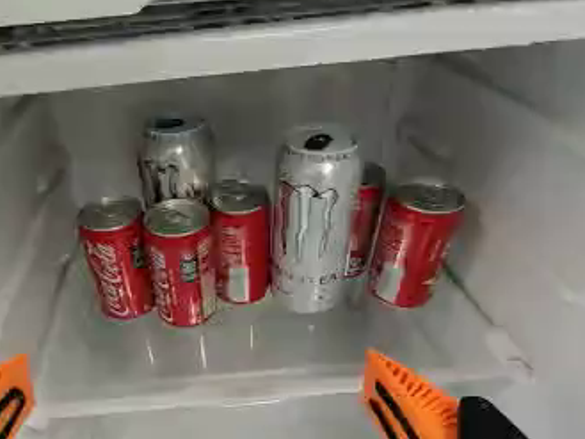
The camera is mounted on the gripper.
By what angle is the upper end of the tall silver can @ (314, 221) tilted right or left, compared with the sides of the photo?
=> right by 7°
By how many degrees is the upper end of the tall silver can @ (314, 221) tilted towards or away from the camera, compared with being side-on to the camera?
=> towards by 32°
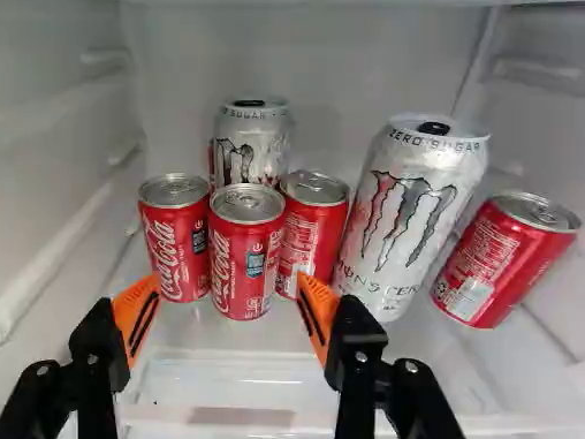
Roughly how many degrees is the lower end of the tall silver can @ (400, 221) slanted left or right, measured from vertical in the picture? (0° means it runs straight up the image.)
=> left by 24°
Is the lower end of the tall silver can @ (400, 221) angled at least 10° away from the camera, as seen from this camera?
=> yes
